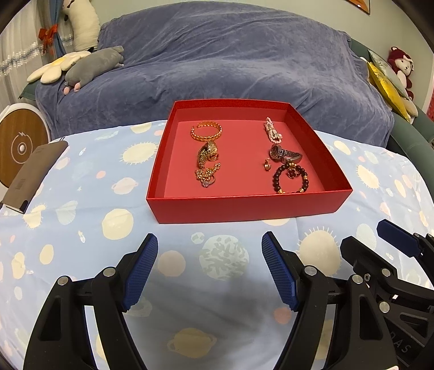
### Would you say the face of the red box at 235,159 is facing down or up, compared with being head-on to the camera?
Up.

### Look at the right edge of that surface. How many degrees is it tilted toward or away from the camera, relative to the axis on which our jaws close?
Toward the camera by 1 degree.

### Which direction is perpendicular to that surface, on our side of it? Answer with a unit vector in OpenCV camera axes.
x=0.02, y=-0.64, z=-0.77

